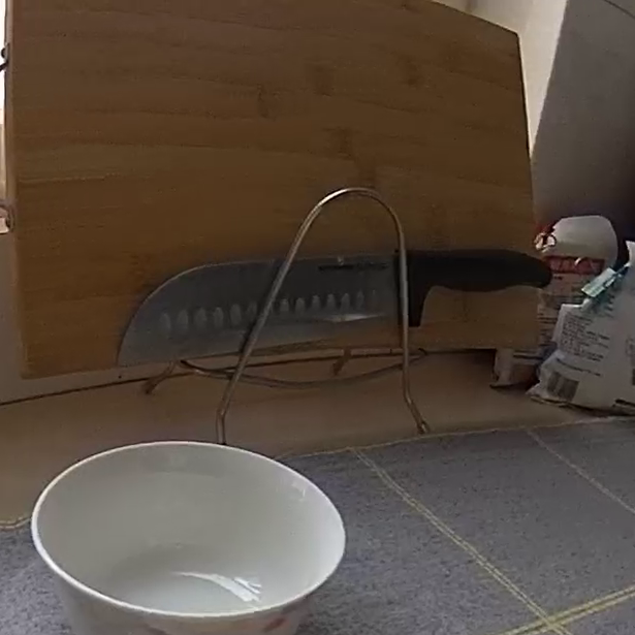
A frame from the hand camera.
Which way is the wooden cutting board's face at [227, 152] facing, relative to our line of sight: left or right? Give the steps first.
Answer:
Normal (right, down, forward): [0.57, -0.05, -0.82]
Result: right
